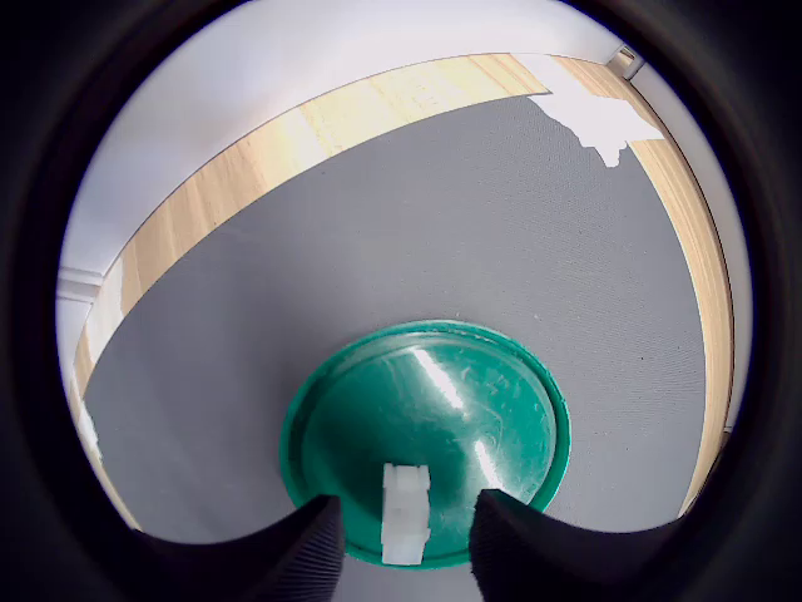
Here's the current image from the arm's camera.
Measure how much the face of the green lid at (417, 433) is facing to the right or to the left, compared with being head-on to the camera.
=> Right by 3°
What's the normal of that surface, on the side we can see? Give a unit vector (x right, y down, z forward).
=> x=0.01, y=-0.09, z=-1.00
